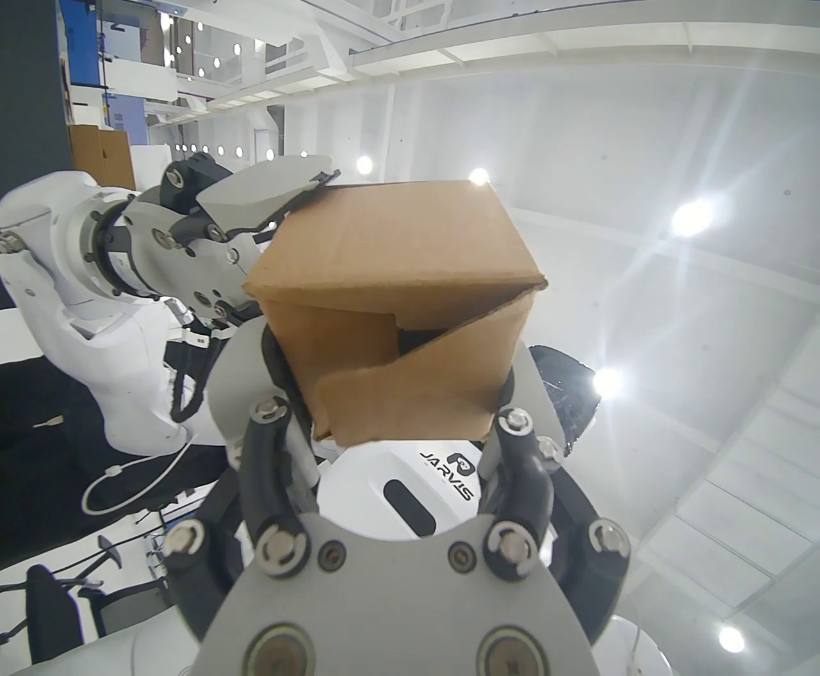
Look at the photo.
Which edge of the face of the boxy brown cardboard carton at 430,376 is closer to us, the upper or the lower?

The upper edge.

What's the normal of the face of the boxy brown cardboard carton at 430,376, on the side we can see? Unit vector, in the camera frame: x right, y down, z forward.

(0.05, 0.61, -0.79)

